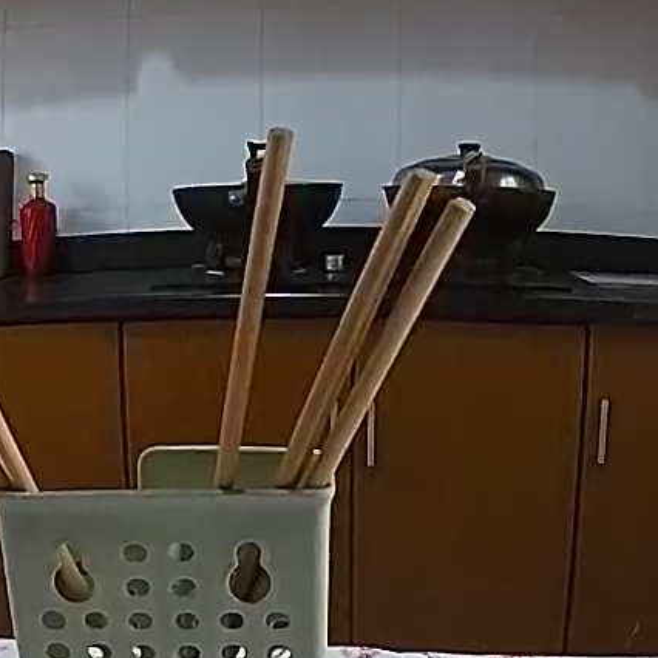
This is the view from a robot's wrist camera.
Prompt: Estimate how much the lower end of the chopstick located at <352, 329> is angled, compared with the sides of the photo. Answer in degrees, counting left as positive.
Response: 24

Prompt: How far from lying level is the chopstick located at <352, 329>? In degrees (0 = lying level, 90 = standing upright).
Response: 62 deg.

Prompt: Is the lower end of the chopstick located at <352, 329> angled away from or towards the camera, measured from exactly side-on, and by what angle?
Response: Away by 24 deg.

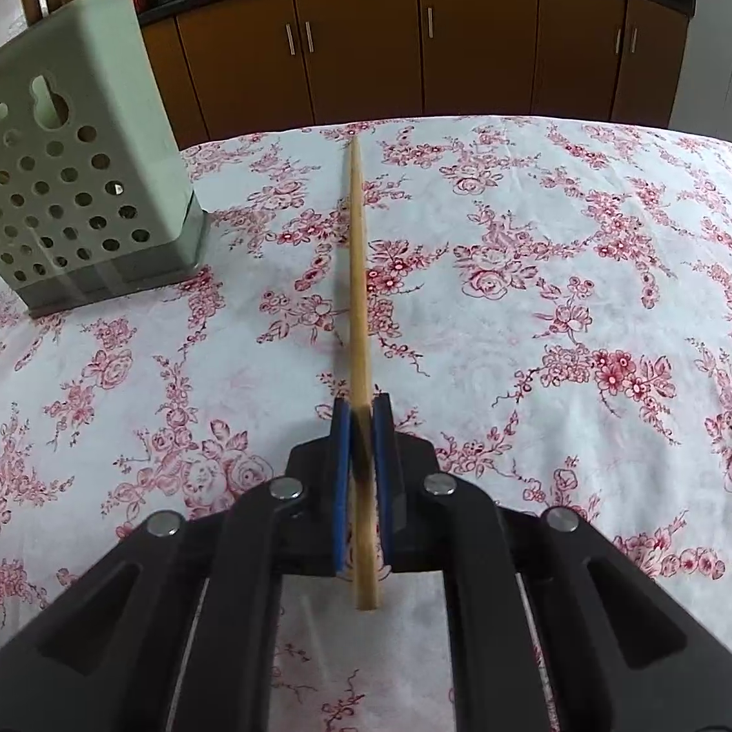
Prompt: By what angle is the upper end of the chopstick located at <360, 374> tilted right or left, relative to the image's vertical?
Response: Left by 2 deg.

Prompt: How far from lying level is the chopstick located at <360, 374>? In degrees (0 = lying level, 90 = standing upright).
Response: 1 deg.

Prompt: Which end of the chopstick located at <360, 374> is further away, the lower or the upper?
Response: Upper.

